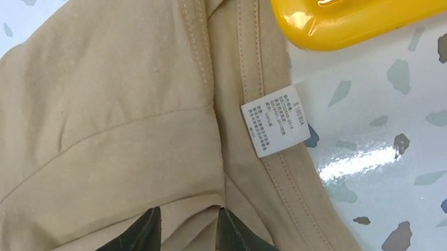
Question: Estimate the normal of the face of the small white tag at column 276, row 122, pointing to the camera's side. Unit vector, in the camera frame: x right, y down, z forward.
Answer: (-0.16, 0.14, -0.98)

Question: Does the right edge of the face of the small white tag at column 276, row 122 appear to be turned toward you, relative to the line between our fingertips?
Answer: Yes

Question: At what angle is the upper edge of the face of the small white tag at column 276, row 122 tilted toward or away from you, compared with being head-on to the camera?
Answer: Toward me by 7 degrees

